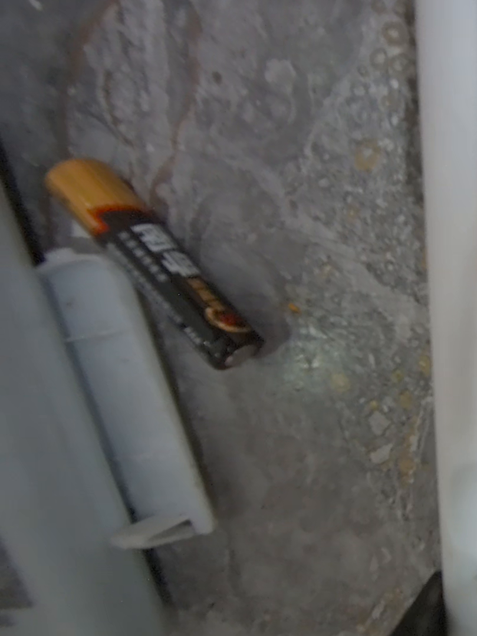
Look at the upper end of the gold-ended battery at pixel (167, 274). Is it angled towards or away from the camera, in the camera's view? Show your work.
Ends: upper (68, 160); lower (242, 361)
Axis, lower to upper (right, down, forward): [-0.54, -0.76, 0.36]
Result: away from the camera
